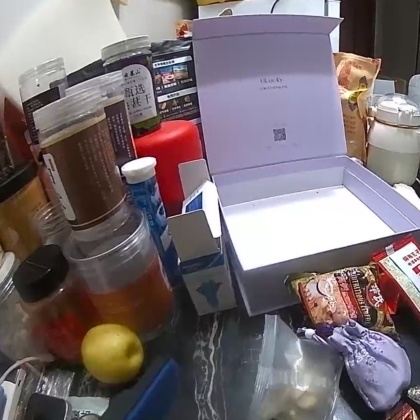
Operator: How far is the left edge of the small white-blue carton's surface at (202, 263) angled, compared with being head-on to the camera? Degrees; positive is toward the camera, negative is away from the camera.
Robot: 7
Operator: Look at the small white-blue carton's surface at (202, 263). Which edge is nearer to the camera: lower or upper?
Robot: The upper edge.
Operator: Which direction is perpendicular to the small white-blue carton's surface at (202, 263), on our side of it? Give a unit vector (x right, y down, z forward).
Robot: (0.09, 0.49, -0.87)
